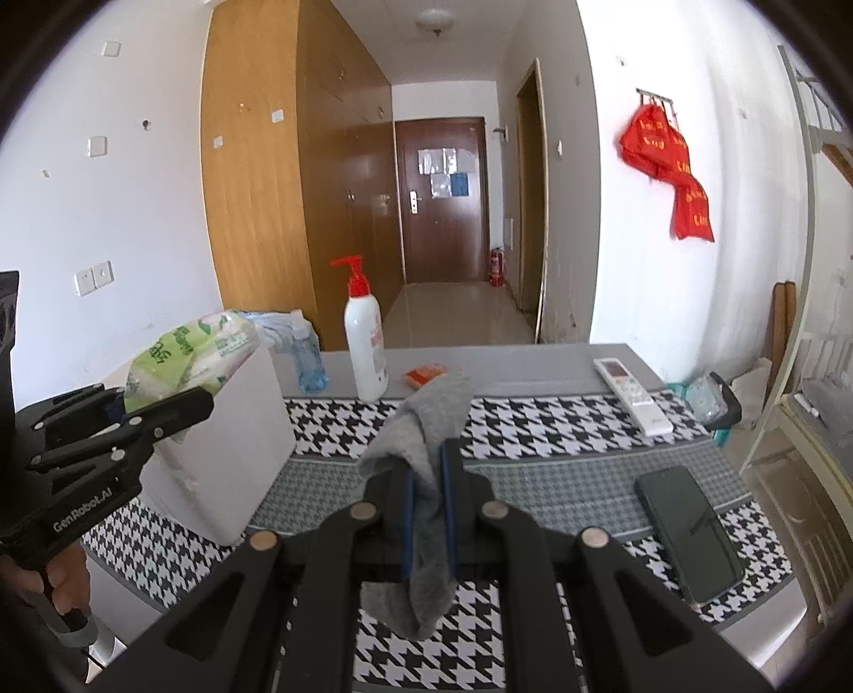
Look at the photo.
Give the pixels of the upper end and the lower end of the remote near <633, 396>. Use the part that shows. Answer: <598, 354> and <664, 439>
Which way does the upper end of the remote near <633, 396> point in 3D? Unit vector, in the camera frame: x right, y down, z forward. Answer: x=0.04, y=-0.43, z=0.90
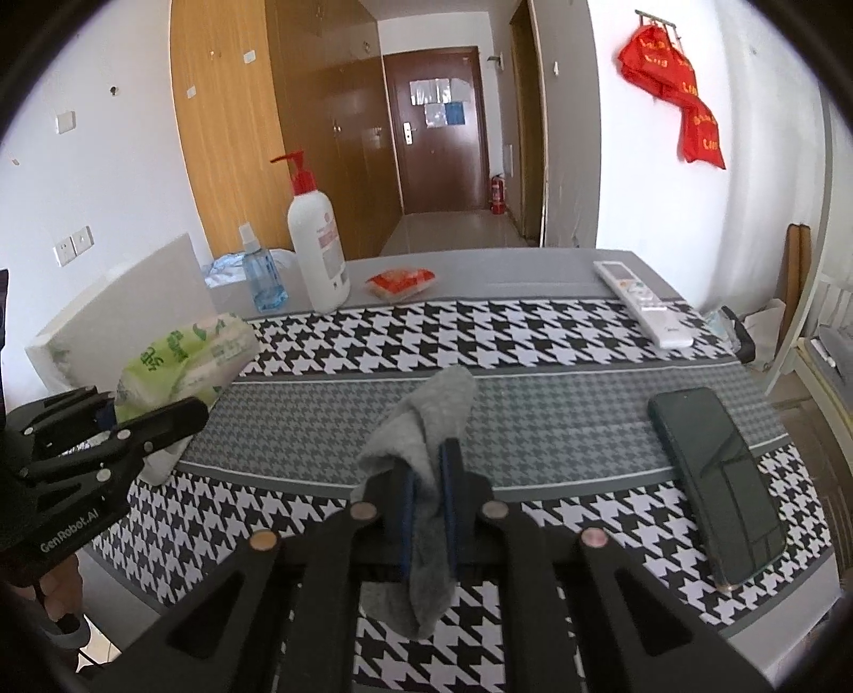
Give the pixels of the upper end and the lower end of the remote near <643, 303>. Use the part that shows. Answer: <599, 256> and <683, 353>
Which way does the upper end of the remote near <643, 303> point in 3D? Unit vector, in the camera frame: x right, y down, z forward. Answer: x=0.05, y=-0.60, z=0.80
